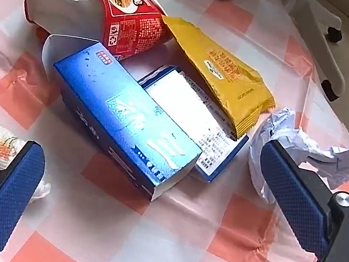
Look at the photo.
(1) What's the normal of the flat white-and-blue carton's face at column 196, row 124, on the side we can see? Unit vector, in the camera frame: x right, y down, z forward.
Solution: [0.28, -0.40, -0.87]
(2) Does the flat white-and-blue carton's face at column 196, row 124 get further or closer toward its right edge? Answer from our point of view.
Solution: further
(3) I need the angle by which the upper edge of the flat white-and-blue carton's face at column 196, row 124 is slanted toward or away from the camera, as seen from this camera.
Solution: 27° away from the camera
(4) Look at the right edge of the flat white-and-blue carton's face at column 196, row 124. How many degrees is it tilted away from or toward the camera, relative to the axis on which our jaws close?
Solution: 13° away from the camera
